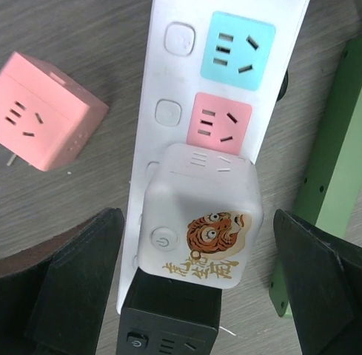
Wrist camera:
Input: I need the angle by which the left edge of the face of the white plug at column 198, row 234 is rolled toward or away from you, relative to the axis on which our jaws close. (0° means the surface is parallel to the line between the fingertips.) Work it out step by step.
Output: Normal (right, down, forward): [-0.16, 0.41, -0.90]
Line between the fingertips: [1.00, 0.00, -0.07]
Result: away by 6°
